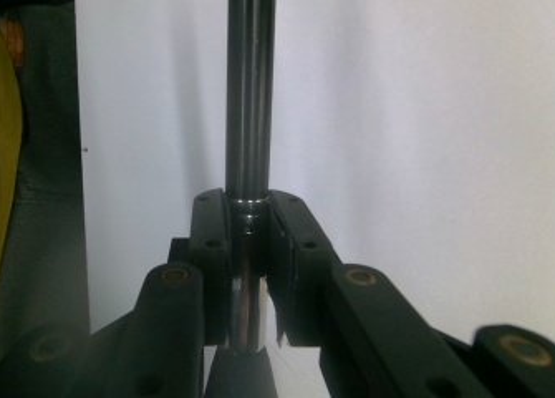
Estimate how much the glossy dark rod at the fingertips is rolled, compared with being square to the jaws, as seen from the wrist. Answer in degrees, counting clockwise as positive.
0
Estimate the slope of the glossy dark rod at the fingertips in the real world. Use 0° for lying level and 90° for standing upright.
22°.
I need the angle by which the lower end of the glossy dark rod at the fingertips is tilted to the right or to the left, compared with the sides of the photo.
2° left.
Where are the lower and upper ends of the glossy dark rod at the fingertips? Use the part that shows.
(x=246, y=200) and (x=254, y=0)
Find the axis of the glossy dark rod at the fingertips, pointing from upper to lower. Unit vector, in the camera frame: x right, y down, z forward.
(-0.07, 0.93, 0.36)
